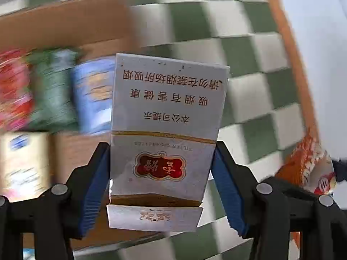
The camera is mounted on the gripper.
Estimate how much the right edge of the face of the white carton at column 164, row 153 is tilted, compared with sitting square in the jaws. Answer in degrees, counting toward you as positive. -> 0
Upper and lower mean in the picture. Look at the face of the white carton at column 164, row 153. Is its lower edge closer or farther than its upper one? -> farther
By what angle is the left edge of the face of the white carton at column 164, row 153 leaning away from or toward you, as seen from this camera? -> 3 degrees toward
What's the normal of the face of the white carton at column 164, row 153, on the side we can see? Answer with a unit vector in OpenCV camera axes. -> [0.08, 0.24, -0.97]
